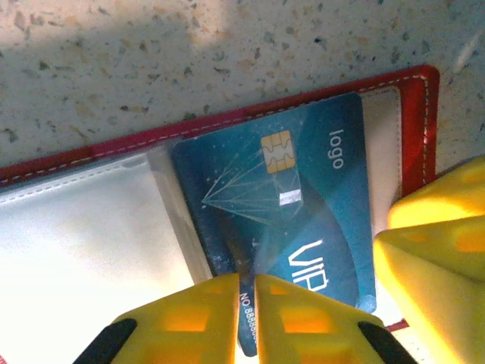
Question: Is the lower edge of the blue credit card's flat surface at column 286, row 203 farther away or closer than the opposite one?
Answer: Farther away

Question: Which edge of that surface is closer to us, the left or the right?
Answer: Left

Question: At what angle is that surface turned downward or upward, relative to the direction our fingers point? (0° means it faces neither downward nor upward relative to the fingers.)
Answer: 6° up

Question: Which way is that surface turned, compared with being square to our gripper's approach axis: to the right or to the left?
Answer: Right

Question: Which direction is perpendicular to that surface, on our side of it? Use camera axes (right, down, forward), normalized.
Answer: (0.19, 0.35, -0.92)

